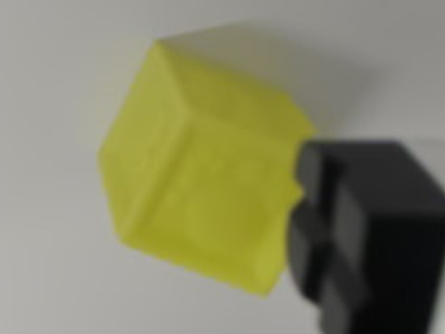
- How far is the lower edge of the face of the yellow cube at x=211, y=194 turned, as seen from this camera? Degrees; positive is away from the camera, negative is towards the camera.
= 33
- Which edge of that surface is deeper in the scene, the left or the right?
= the right edge
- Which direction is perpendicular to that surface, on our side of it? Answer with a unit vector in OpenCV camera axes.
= x=0.21, y=0.51, z=-0.84
